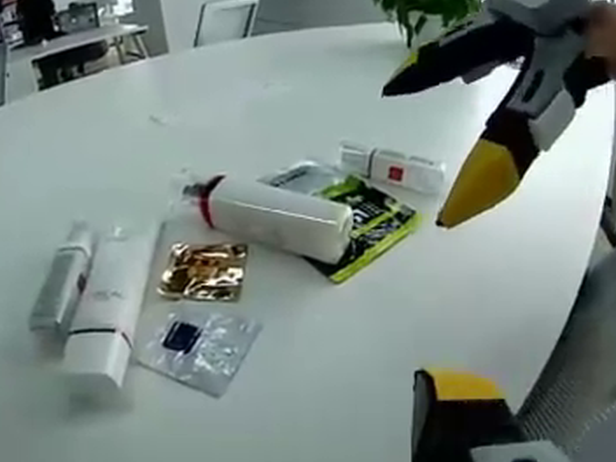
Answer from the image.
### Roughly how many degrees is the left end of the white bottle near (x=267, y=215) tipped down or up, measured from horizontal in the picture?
16 degrees up

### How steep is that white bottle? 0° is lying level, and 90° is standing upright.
1 degree

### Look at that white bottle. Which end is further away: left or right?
left

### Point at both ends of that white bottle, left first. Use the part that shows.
(x=184, y=192) and (x=350, y=239)

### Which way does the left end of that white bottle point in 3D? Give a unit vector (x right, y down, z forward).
(-0.93, -0.27, 0.25)

